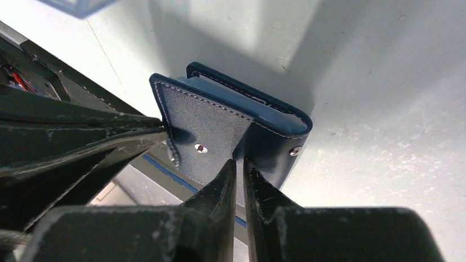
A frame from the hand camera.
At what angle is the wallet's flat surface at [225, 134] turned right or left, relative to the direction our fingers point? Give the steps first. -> Normal (right, down, forward): (-0.44, 0.69, -0.58)
Fingers: (0.02, -0.76, 0.65)
Result: 25° left.
